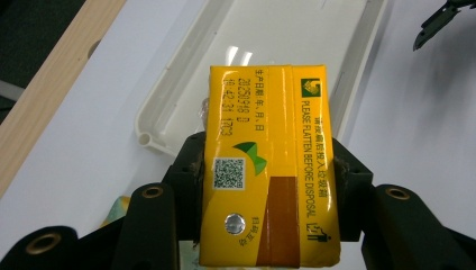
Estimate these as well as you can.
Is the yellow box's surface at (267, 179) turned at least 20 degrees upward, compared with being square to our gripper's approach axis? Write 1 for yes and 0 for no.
1
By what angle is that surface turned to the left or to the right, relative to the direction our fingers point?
3 degrees left
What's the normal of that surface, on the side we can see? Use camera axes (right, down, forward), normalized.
(-0.04, -0.28, -0.96)
